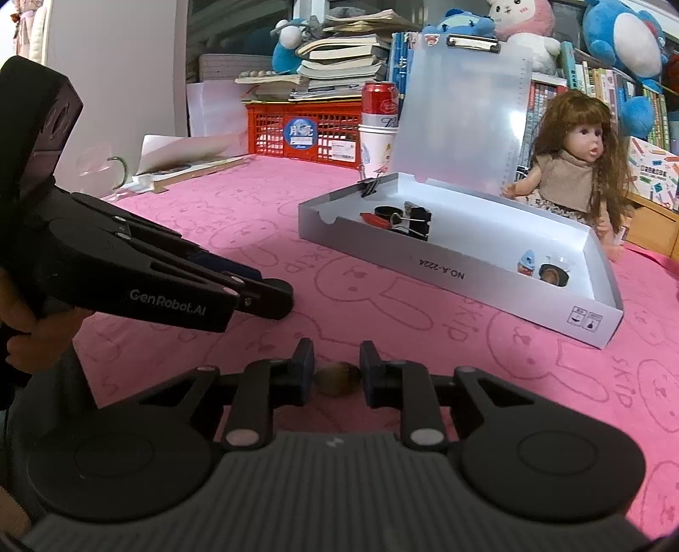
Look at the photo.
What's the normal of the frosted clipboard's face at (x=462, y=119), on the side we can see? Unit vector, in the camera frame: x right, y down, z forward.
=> x=-0.55, y=0.09, z=-0.83
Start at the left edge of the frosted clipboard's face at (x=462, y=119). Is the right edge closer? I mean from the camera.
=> Yep
